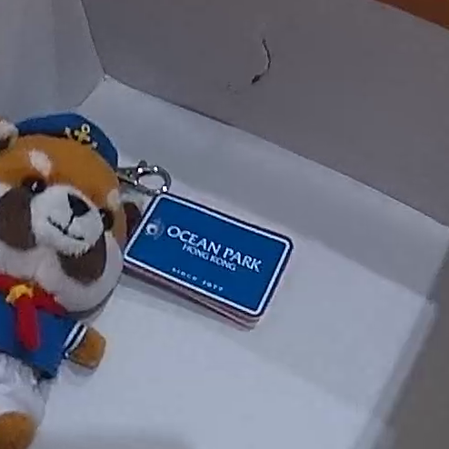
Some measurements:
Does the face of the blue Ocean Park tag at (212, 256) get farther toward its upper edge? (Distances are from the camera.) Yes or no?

yes

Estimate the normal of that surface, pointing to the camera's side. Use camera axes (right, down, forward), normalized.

[0.06, -0.59, -0.80]

